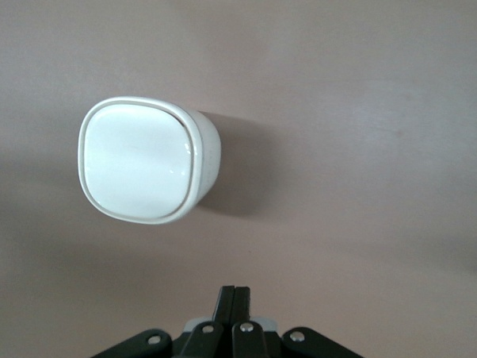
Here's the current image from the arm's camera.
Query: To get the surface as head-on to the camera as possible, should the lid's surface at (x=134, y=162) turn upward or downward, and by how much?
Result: Turn it 7 deg upward.
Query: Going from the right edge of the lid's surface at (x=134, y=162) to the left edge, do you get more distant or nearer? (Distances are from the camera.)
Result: More distant.
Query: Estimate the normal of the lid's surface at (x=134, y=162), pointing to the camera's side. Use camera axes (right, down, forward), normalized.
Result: [-0.14, 0.15, -0.98]
